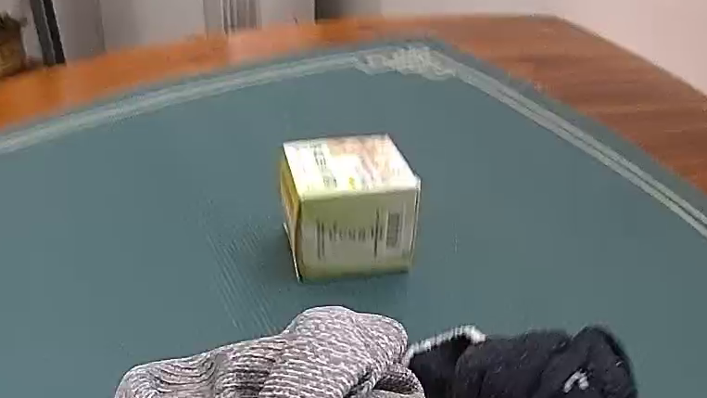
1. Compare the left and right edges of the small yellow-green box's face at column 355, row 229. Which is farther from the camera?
right
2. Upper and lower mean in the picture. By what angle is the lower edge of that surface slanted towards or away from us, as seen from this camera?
away by 33°
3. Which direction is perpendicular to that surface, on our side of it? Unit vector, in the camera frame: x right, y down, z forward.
x=0.22, y=0.49, z=-0.85
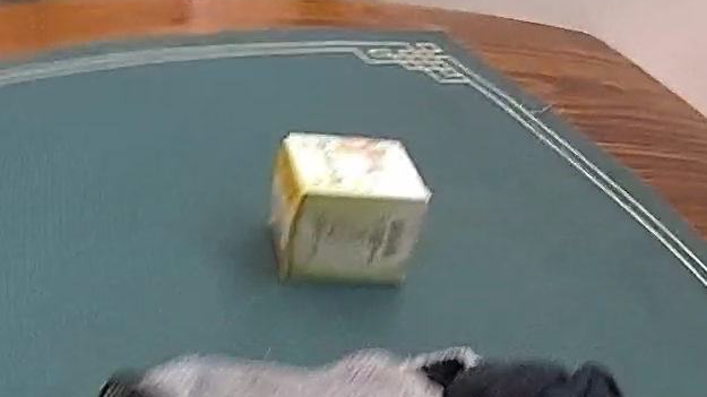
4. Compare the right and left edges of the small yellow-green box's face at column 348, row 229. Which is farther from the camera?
right
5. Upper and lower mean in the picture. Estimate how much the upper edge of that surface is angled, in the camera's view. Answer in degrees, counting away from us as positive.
-33
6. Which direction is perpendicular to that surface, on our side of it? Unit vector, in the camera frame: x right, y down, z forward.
x=0.19, y=0.50, z=-0.84
